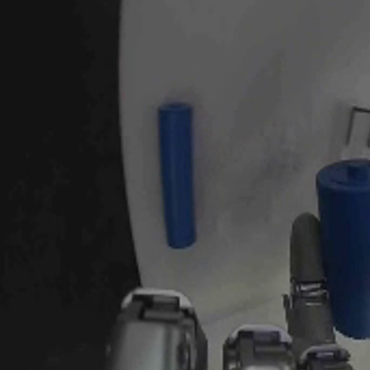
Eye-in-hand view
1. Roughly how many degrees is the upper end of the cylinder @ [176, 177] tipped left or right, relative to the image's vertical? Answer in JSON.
{"direction": "left", "degrees": 2}
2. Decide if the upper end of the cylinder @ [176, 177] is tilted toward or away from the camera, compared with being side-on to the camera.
Toward
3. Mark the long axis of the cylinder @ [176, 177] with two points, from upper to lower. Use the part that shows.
[175, 104] and [181, 248]
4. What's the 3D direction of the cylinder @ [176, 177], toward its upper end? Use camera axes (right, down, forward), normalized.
[-0.06, -0.94, -0.34]
